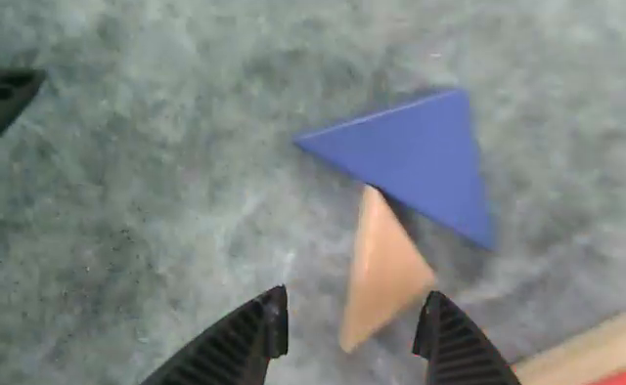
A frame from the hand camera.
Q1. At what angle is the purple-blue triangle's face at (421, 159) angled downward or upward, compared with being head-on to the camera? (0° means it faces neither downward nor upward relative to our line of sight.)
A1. Downward by 5°.

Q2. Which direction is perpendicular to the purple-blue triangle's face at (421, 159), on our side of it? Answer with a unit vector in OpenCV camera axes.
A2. x=-0.02, y=0.15, z=-0.99

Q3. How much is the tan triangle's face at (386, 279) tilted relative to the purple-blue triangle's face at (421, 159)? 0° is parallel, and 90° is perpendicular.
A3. 4°.

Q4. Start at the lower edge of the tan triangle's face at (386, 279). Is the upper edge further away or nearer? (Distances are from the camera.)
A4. Nearer.

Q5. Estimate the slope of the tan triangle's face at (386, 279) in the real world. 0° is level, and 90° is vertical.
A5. 2°.

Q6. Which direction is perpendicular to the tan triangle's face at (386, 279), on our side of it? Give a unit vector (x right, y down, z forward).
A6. x=0.05, y=0.11, z=-0.99

